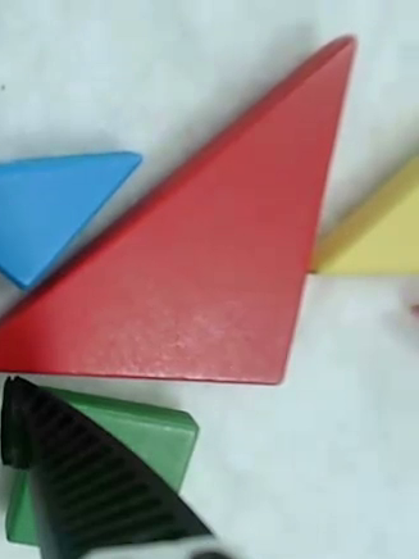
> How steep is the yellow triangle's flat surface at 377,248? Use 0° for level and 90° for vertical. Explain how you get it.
Normal (right, down, forward): (0.38, 0.27, -0.89)
Up: (0.39, 0.24, -0.89)
Result: 2 degrees
